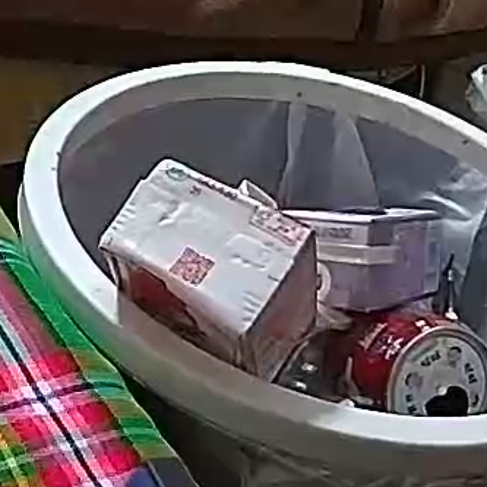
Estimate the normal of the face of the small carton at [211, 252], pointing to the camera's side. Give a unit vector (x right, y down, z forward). [-0.03, -0.48, -0.88]
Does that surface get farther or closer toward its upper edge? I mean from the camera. Farther.
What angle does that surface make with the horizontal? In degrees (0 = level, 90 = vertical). 32 degrees.
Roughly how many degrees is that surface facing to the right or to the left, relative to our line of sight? 4 degrees to the left.
